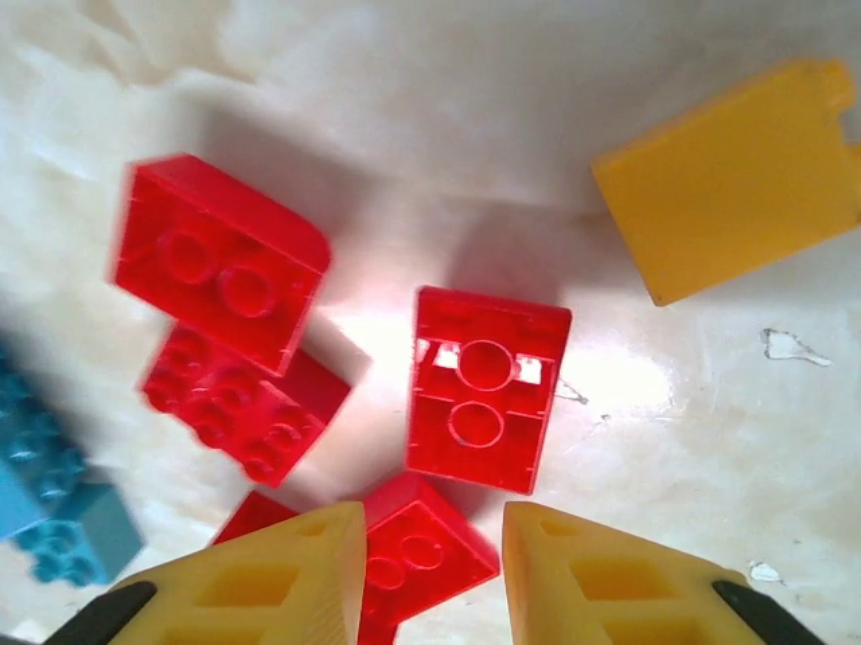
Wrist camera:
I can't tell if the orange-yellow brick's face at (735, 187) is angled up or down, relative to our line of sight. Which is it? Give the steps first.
Normal (right, down, forward): [-0.23, 0.41, -0.88]
Result: down
